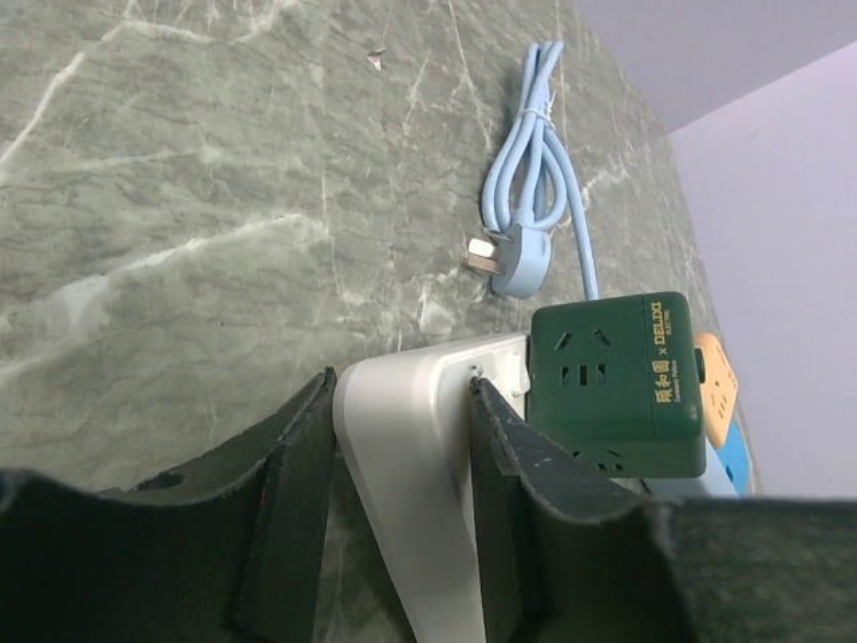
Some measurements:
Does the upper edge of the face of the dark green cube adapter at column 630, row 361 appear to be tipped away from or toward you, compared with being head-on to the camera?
Away
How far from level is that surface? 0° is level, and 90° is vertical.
69°
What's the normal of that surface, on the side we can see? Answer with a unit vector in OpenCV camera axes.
(-0.37, -0.34, -0.86)
